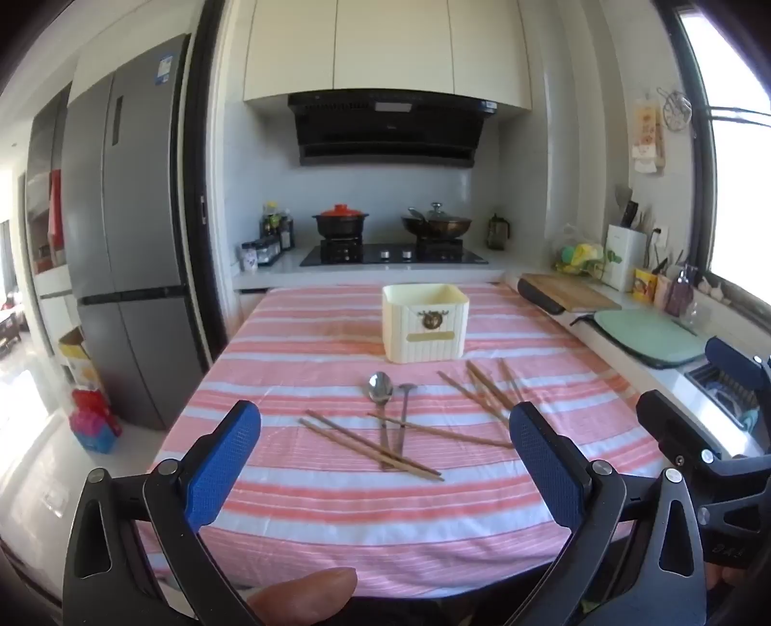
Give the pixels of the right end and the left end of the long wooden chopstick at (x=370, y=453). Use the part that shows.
(x=444, y=480) and (x=298, y=420)
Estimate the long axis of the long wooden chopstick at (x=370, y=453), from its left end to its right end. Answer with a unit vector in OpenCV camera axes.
[0.88, 0.17, -0.44]
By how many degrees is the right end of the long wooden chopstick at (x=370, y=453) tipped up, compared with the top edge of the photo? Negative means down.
-22
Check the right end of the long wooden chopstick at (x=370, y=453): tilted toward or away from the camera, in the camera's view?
toward
